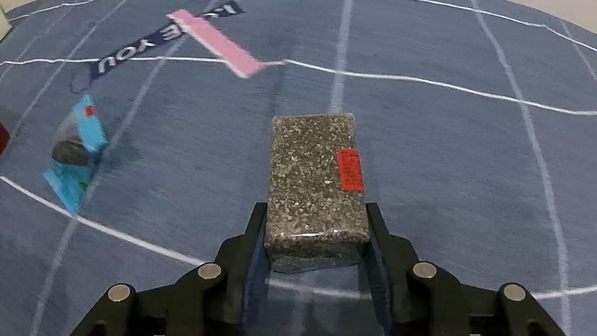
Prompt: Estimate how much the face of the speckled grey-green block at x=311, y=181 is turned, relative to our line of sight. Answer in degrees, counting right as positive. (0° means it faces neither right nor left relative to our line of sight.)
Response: 0

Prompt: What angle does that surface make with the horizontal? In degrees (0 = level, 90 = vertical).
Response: 1°

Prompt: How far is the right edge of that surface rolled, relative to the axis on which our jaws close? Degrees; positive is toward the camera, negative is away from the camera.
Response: 0

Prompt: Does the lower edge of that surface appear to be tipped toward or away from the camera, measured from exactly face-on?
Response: toward the camera

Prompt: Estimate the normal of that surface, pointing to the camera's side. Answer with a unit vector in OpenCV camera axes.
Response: (-0.04, -0.54, -0.84)

